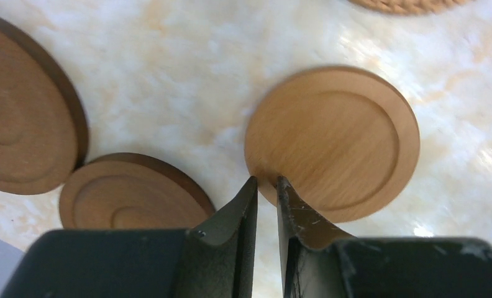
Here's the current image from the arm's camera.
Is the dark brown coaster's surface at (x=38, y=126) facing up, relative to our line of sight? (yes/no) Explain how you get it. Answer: Normal (right, down, forward): x=-0.23, y=0.42, z=-0.88
Result: no
